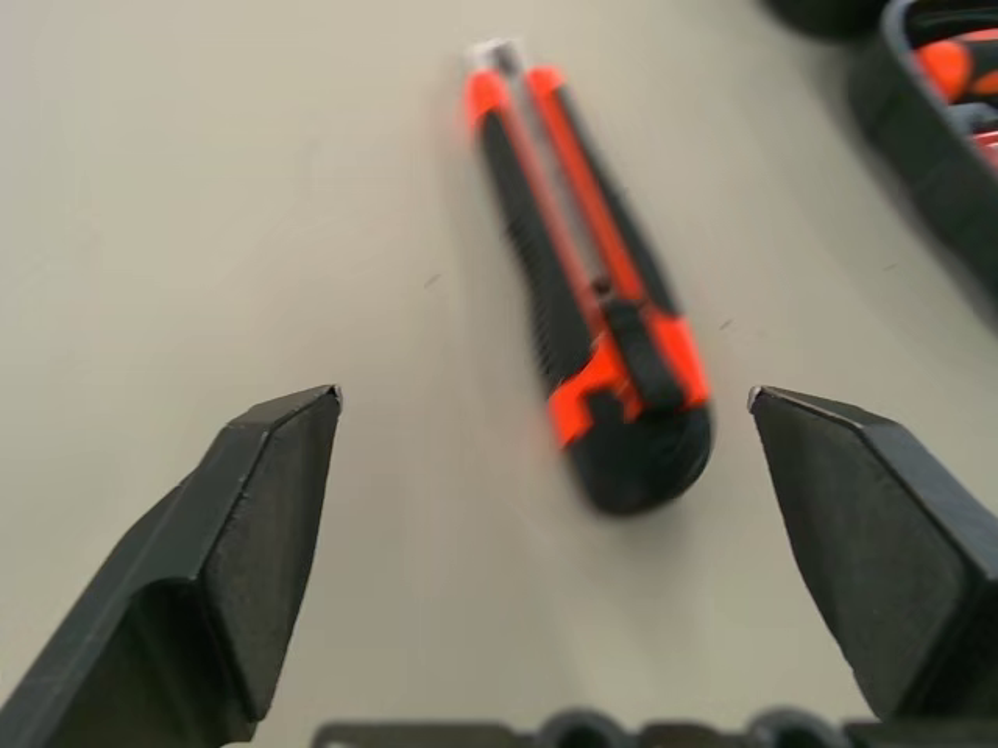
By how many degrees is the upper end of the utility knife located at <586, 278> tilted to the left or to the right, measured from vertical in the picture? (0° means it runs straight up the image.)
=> 19° left
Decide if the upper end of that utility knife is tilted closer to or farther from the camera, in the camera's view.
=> Farther
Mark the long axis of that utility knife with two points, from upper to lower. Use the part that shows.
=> <500, 35> and <666, 505>
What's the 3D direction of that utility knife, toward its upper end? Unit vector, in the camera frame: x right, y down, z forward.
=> [-0.23, -0.88, 0.41]
